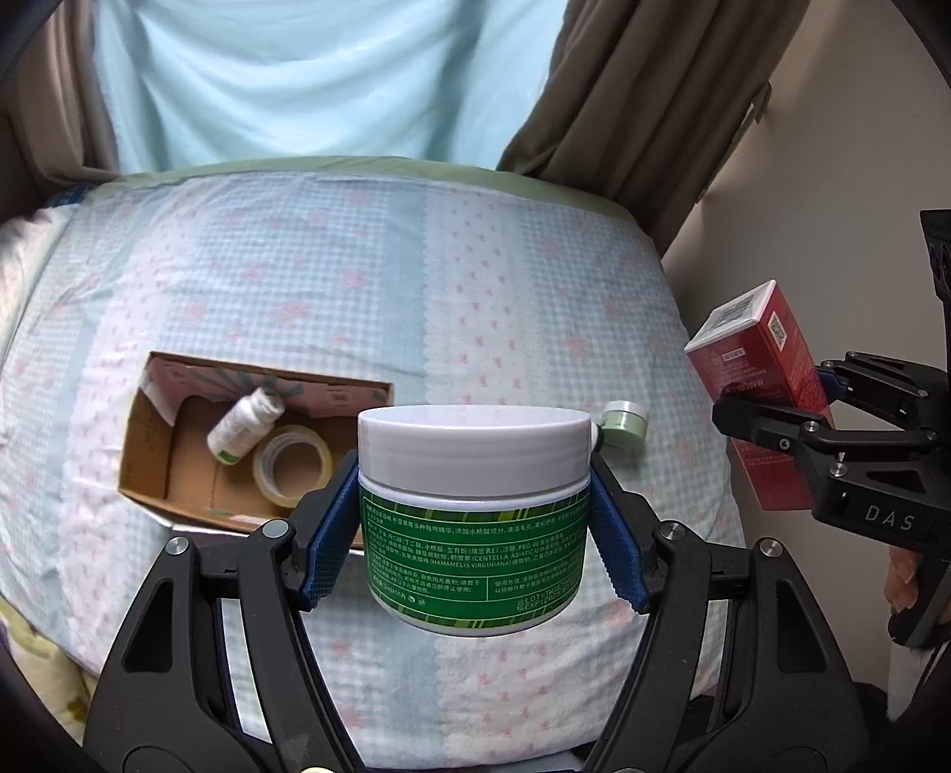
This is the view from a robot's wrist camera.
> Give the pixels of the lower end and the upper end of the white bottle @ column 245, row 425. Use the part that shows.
column 215, row 457 and column 277, row 394
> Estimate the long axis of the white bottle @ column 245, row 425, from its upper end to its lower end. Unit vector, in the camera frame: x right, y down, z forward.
x=-0.77, y=0.64, z=-0.03
